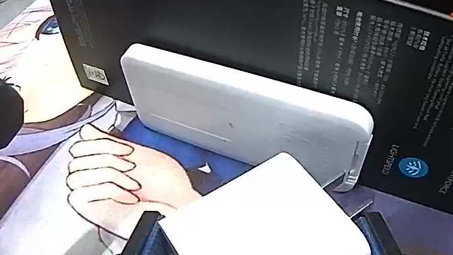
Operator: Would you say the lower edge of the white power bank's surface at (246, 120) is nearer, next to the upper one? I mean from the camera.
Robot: No
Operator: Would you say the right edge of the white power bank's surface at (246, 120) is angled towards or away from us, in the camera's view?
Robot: Towards
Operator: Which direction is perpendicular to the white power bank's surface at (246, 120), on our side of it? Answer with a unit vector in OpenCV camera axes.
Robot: [-0.44, 0.68, -0.59]
